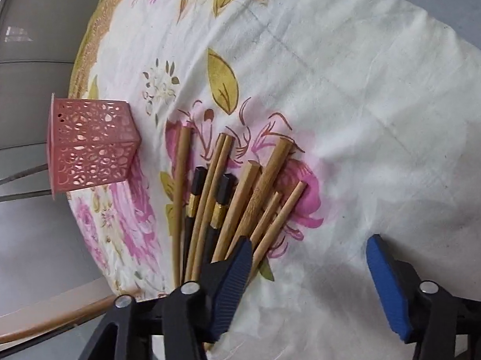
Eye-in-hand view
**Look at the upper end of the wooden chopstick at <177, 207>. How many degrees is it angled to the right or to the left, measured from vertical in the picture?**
3° right

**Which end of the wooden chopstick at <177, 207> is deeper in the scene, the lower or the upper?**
lower

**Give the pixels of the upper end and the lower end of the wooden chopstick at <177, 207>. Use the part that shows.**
<186, 127> and <177, 287>

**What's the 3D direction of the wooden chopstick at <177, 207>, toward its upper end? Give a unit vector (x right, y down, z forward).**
x=0.18, y=-0.93, z=-0.31

